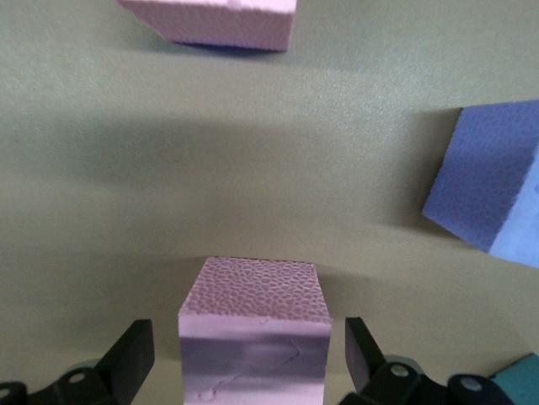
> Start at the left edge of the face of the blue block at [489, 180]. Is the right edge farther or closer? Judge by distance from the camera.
closer
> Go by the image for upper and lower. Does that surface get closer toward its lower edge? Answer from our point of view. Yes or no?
yes
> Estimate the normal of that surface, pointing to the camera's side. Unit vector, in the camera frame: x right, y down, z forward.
(-0.97, -0.25, -0.07)
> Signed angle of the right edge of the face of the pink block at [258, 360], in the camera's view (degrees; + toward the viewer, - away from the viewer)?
3
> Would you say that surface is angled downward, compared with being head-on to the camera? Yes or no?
yes
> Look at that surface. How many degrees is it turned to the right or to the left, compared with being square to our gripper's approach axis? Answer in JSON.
{"direction": "left", "degrees": 1}
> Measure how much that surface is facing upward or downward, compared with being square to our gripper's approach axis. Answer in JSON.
{"direction": "down", "degrees": 4}
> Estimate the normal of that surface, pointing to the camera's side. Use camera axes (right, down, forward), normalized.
(-0.02, 0.19, -0.98)
